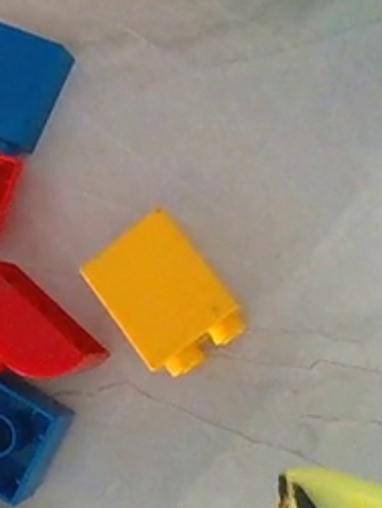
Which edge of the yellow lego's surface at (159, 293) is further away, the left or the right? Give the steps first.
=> Normal (right, down, forward): x=-0.14, y=-0.10, z=-0.99
Result: the left edge
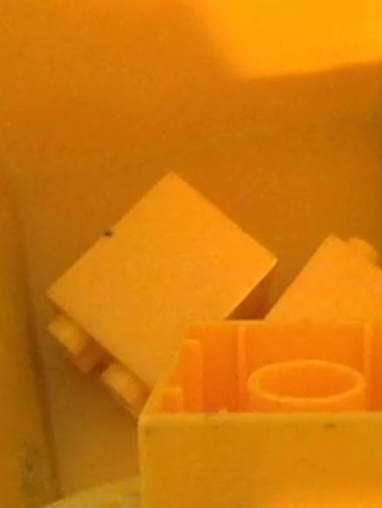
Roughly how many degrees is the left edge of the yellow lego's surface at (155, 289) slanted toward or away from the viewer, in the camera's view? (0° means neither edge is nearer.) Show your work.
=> Normal (right, down, forward): x=0.01, y=-0.34, z=-0.94
Result: away from the viewer by 2°
